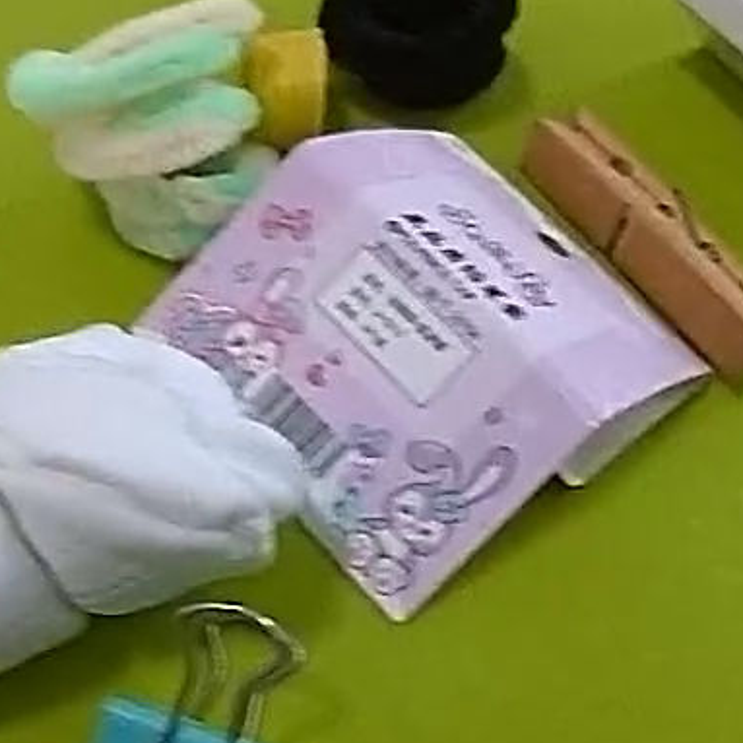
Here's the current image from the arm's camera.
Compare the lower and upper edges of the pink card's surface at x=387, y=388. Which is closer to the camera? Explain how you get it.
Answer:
Normal (right, down, forward): (-0.30, -0.20, -0.93)
Result: the lower edge
